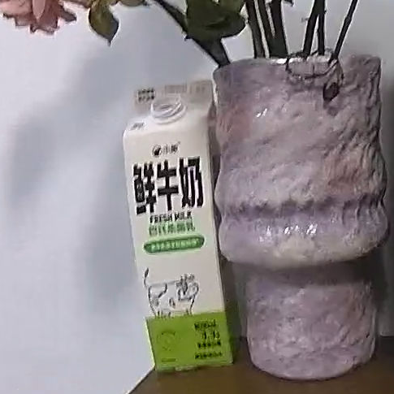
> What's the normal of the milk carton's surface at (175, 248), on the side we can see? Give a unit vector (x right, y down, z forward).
[-0.21, 0.15, -0.97]
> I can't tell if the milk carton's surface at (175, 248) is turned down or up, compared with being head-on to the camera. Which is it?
Down
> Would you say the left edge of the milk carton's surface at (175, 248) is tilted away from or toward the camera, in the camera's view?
Away
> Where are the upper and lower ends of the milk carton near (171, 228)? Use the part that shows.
(158, 84) and (196, 370)
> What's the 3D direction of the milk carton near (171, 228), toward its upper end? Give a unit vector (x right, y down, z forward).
[-0.14, -0.98, -0.11]
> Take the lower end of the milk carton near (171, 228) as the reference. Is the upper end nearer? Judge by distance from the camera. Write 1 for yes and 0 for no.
1
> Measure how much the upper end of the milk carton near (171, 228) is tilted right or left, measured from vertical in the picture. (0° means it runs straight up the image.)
8° left
